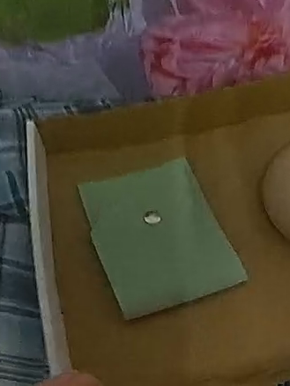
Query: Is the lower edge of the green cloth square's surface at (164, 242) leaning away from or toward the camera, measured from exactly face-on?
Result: Toward
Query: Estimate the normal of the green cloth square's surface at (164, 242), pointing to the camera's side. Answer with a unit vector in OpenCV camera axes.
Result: [0.04, -0.48, -0.88]
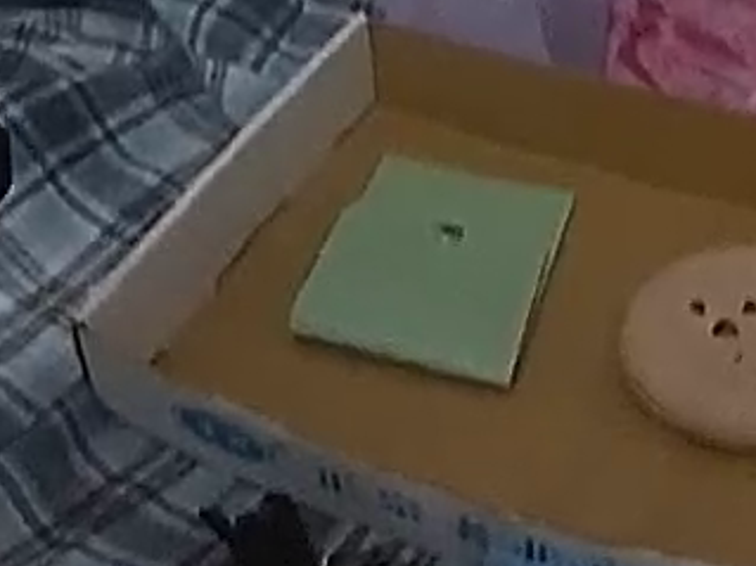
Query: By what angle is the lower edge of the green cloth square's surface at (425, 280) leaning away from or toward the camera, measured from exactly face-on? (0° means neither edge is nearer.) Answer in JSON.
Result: {"direction": "toward", "degrees": 45}
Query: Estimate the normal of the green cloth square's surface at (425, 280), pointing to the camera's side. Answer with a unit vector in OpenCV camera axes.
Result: [0.04, -0.71, -0.71]
